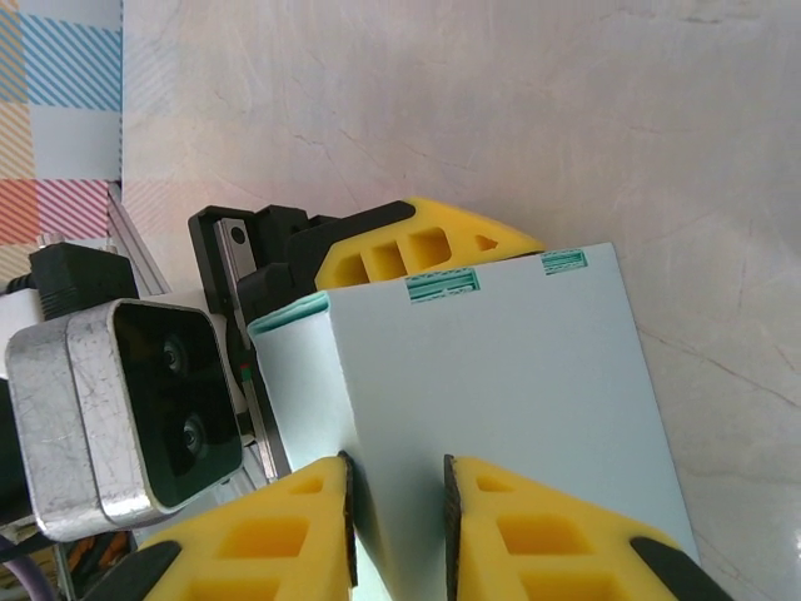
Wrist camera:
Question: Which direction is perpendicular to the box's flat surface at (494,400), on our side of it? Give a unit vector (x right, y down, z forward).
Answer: [0.60, -0.14, -0.78]

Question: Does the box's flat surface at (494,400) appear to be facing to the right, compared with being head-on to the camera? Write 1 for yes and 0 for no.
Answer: 1

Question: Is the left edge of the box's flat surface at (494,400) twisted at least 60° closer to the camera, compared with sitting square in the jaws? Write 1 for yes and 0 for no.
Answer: 0

